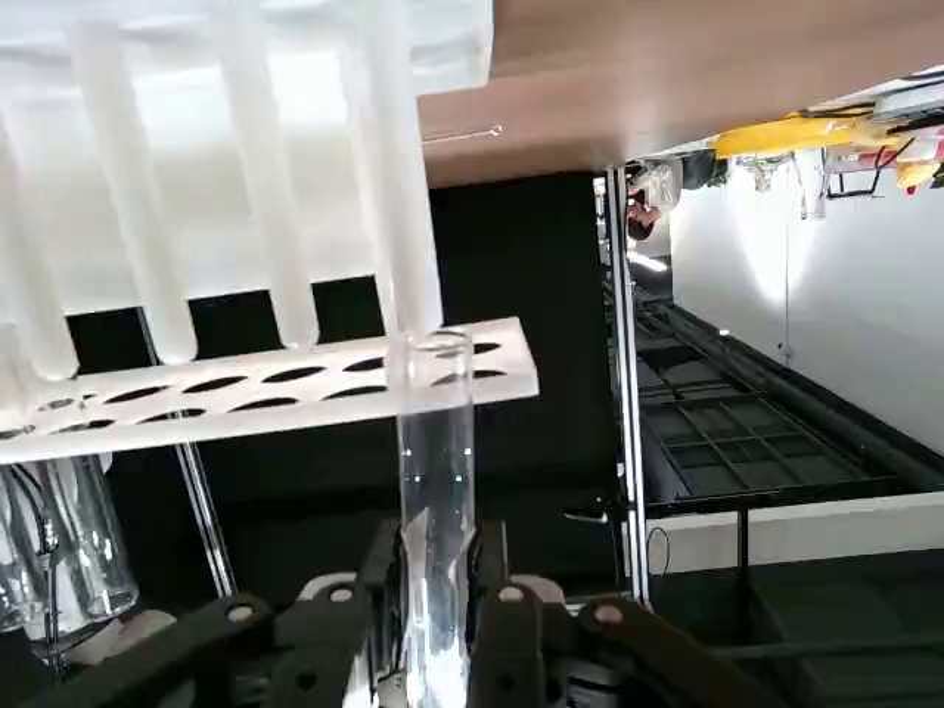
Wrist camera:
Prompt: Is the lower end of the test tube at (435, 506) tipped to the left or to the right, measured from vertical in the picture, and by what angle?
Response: 0 degrees

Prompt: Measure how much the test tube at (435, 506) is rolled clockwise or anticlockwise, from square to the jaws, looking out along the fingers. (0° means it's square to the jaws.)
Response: clockwise by 1 degree

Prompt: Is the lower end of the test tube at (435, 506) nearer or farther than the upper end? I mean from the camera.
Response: farther

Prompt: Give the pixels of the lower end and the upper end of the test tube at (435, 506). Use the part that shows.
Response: (435, 707) and (435, 331)

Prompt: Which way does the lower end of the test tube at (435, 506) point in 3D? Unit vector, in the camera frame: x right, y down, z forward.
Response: [-0.01, 0.99, 0.16]

